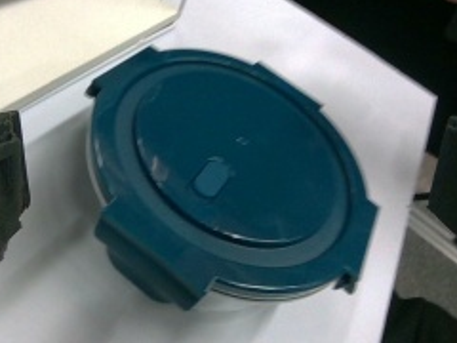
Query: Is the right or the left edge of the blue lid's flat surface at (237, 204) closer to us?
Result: Left.
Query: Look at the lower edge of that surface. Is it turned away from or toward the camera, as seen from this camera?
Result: Toward.
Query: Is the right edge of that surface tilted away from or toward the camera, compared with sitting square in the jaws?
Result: Away.
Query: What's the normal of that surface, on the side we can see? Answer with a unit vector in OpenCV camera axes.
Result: (0.41, -0.56, -0.72)
